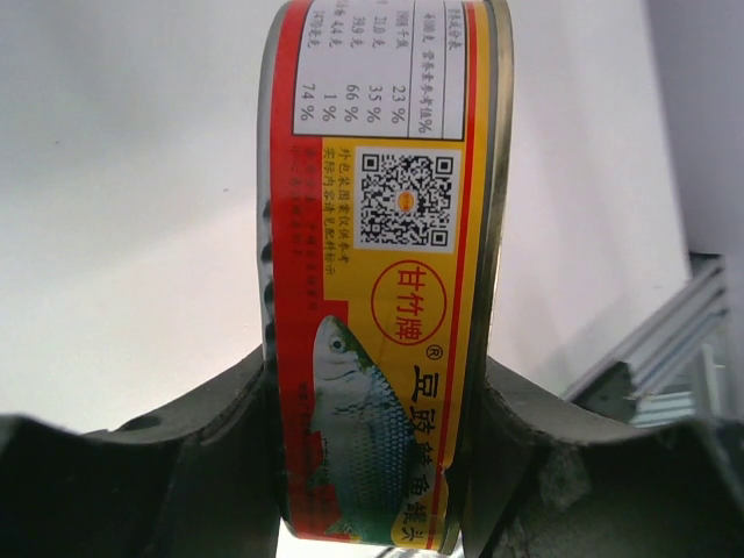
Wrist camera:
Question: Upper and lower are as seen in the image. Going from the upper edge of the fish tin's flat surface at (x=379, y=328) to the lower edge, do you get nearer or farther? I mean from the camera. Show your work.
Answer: Normal (right, down, forward): x=-0.05, y=0.30, z=-0.95
Result: Farther.

